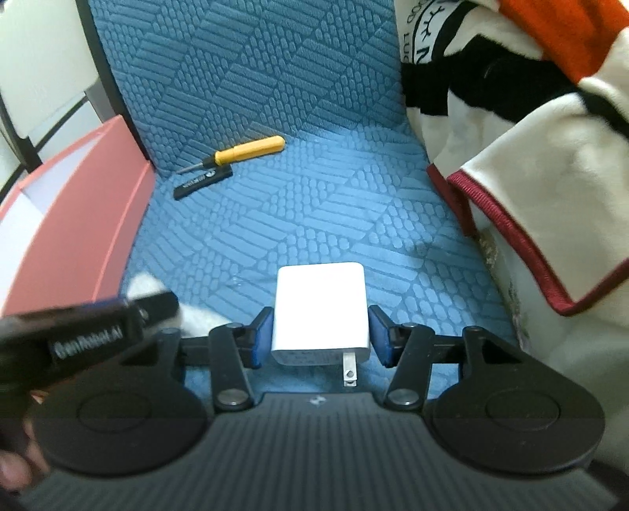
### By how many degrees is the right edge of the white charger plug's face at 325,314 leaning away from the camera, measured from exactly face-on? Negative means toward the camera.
-5

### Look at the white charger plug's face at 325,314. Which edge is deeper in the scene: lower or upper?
Upper

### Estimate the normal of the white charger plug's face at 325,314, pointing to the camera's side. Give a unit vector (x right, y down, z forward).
x=-0.11, y=-0.61, z=-0.79

